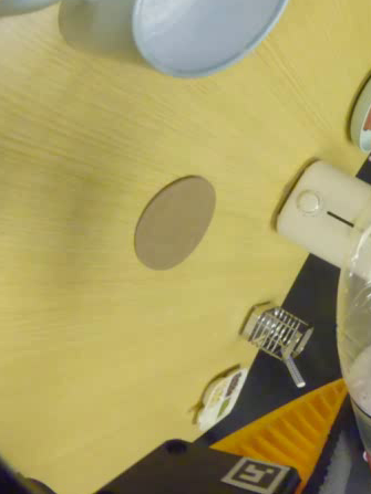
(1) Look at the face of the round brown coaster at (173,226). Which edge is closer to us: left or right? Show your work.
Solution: Normal (right, down, forward): [0.68, 0.46, -0.57]
Result: the left edge
